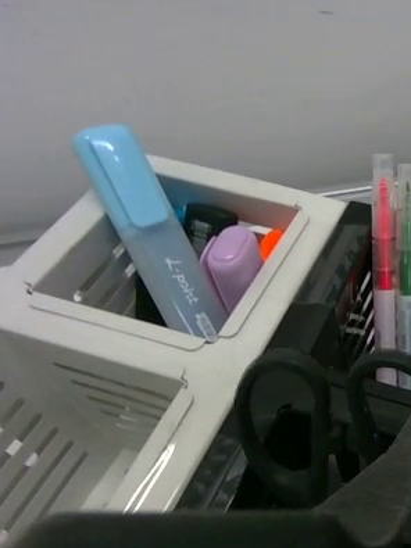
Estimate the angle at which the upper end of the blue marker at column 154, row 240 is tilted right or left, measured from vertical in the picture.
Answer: 26° left
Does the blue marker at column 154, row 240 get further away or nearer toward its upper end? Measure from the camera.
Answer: Further away
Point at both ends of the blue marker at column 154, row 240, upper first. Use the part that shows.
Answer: column 99, row 126 and column 203, row 341
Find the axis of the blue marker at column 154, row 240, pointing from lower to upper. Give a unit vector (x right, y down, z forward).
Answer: [-0.39, -0.92, 0.09]
